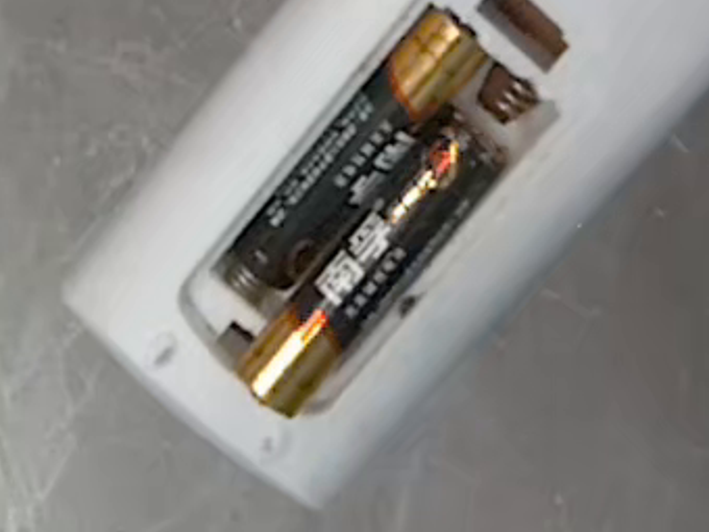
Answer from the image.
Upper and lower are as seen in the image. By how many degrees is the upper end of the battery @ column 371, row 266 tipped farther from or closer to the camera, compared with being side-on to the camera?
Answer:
18 degrees closer
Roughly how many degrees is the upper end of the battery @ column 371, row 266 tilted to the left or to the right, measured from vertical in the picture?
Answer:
40 degrees right
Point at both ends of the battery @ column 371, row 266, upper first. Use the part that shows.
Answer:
column 480, row 135 and column 259, row 401
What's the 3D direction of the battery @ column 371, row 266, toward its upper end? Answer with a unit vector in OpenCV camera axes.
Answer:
x=0.63, y=-0.71, z=-0.31
